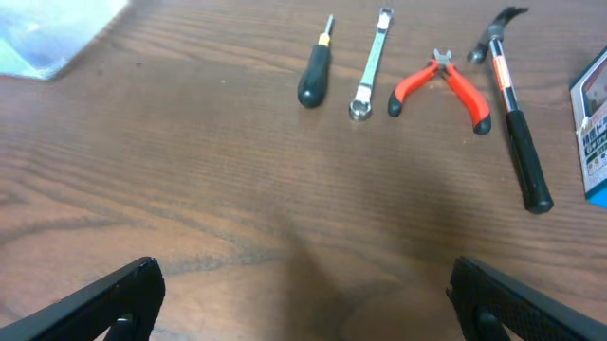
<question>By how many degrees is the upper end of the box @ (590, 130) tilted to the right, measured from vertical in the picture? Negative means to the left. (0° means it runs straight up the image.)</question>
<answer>-5</answer>
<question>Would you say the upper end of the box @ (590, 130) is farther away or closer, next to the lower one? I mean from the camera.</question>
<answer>farther away</answer>
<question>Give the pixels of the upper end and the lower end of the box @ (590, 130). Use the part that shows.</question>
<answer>(584, 53) and (597, 207)</answer>
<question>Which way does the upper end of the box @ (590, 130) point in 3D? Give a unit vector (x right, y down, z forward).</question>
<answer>x=0.34, y=-0.83, z=0.44</answer>
